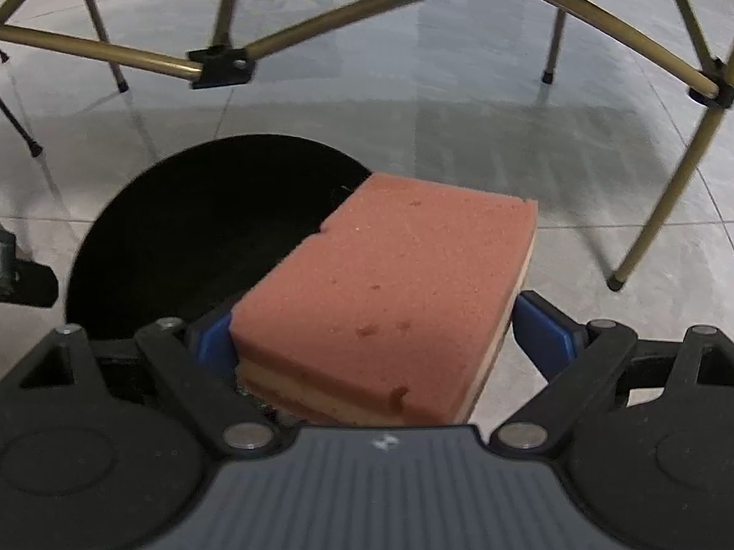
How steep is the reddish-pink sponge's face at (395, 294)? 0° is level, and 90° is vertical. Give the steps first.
Normal (right, down, forward): x=-0.05, y=-0.75, z=-0.66
Up: x=-0.04, y=-0.50, z=-0.87
Result: 19°

